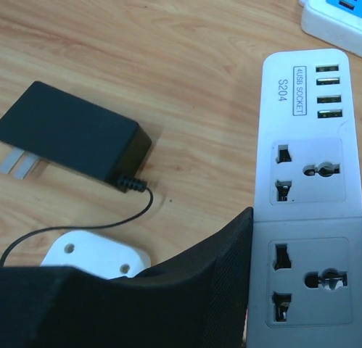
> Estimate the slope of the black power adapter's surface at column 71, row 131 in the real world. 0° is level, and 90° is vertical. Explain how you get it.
Normal (right, down, forward): (-0.22, -0.28, -0.93)
Up: (-0.21, -0.25, -0.94)
Result: 2 degrees
